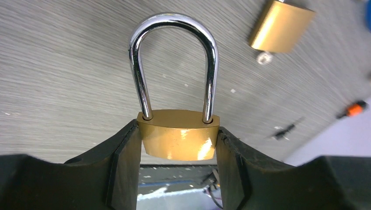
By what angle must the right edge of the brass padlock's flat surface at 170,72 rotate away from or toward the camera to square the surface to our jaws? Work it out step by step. Normal (right, down, forward): x=0.36, y=0.69, z=-0.63
Line between the fingertips: x=1.00, y=0.00, z=0.01
Result: Turn it 21° toward the camera.
